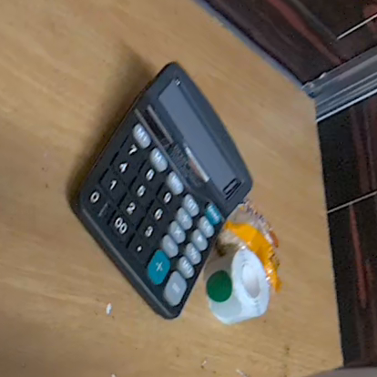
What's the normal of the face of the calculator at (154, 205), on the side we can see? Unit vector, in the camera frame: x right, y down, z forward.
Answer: (0.73, -0.27, -0.62)
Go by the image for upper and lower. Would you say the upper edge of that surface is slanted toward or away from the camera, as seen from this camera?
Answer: Away from the camera.
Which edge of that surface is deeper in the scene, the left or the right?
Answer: The right edge.
